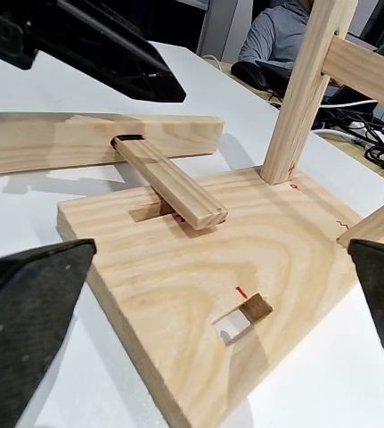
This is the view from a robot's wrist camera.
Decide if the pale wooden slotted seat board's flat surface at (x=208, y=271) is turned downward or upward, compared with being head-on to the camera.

upward

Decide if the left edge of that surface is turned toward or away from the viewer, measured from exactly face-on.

toward the viewer

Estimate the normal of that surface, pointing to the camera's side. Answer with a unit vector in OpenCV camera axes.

x=0.23, y=-0.74, z=-0.63

